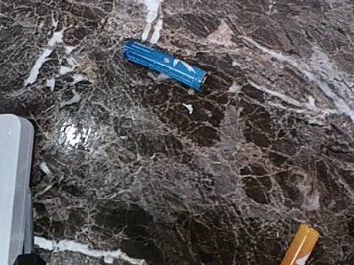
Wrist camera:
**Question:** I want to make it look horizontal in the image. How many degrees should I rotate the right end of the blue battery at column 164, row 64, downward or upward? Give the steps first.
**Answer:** Ends: right column 204, row 82; left column 124, row 47
Result: turn it 24 degrees up

